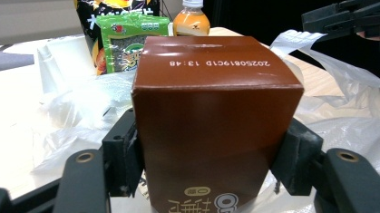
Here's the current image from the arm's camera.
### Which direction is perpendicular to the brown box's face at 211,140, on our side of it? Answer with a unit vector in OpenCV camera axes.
[0.06, 0.57, -0.82]

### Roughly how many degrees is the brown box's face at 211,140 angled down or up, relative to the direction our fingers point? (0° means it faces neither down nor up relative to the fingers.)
17° down.

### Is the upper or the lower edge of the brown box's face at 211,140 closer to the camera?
The upper edge.

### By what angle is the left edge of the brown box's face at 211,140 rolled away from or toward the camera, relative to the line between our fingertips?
3° toward the camera.

